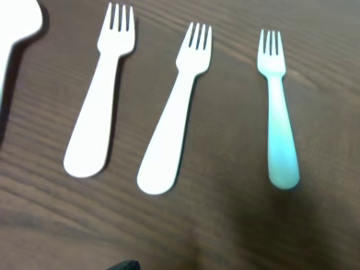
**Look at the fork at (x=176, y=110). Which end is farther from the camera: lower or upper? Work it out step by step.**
Ends: upper (x=203, y=23); lower (x=151, y=194)
Axis, lower to upper (right, down, forward): x=0.22, y=-0.80, z=0.56
Result: the upper end

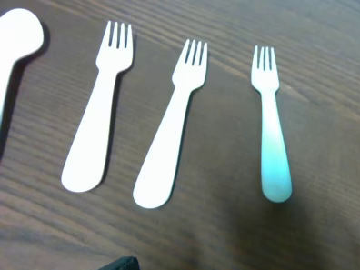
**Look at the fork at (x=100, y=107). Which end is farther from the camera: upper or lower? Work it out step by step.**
Ends: upper (x=122, y=21); lower (x=78, y=192)
Axis, lower to upper (right, down, forward): x=0.06, y=-0.79, z=0.61
Result: the upper end

